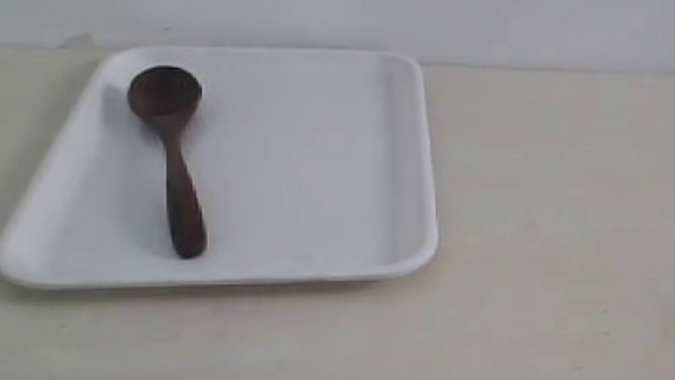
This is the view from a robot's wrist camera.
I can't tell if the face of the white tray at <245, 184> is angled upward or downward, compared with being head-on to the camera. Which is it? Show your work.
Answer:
Normal (right, down, forward): [-0.05, -0.86, -0.51]
Result: Up.
